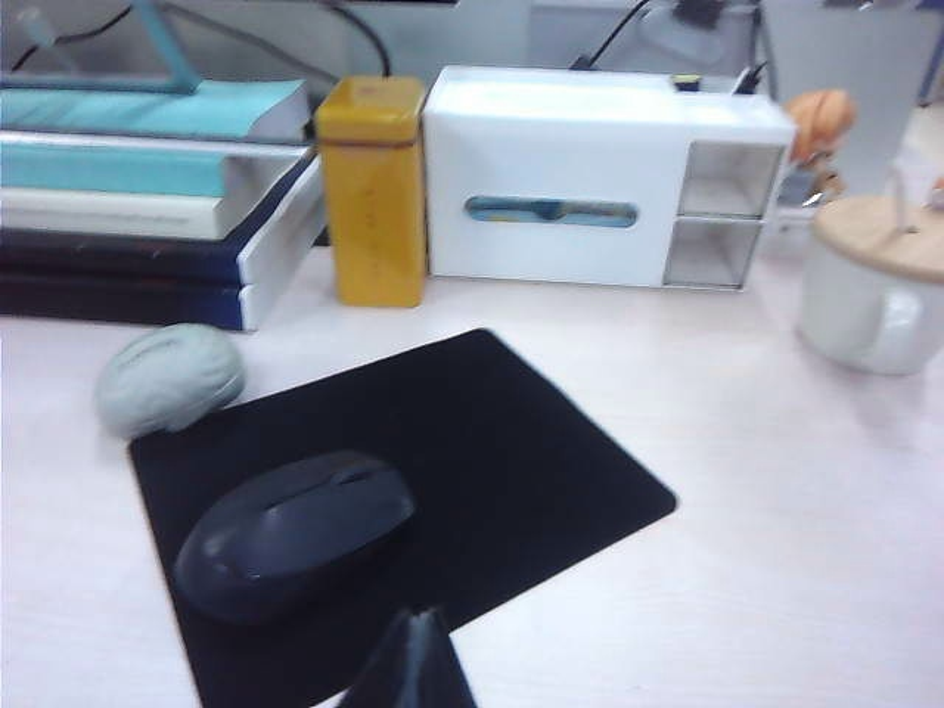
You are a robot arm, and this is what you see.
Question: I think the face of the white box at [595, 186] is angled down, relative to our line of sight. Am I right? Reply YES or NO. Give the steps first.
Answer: Normal (right, down, forward): (-0.07, 0.59, -0.80)
Result: YES

